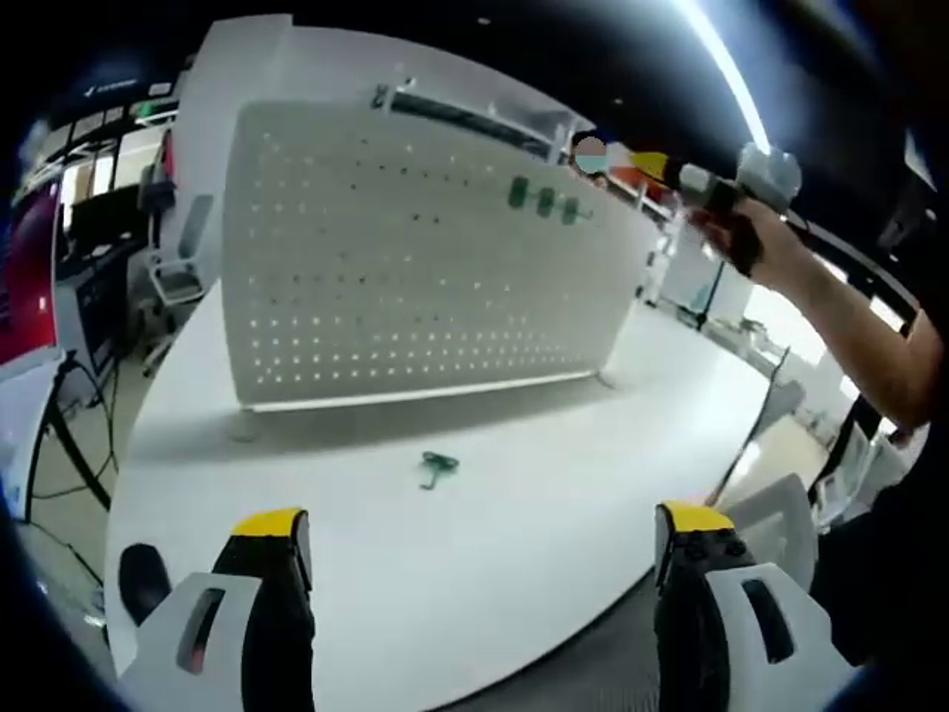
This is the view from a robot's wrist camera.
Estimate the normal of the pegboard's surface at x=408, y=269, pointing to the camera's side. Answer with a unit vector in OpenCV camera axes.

[0.47, 0.50, -0.72]

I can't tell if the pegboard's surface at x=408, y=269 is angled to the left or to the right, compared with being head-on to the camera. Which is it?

To the right.

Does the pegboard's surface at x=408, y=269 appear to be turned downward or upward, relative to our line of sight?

Downward.

